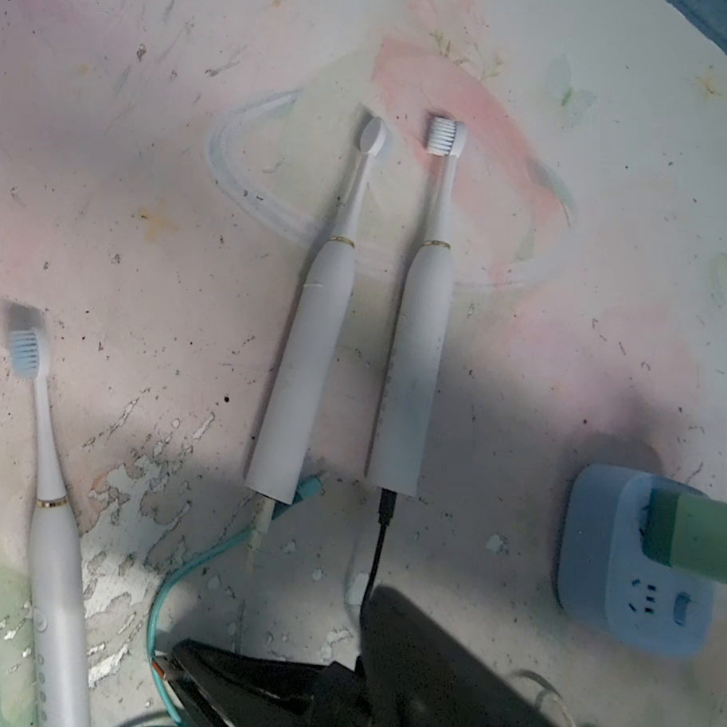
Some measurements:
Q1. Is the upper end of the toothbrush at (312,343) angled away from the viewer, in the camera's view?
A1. yes

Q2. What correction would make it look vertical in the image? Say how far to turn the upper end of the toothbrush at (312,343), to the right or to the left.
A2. turn it 16° left

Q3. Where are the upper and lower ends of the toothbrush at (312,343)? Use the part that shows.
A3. (378,117) and (246,565)

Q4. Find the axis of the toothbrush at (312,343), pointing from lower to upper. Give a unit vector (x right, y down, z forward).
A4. x=0.28, y=-0.94, z=0.19

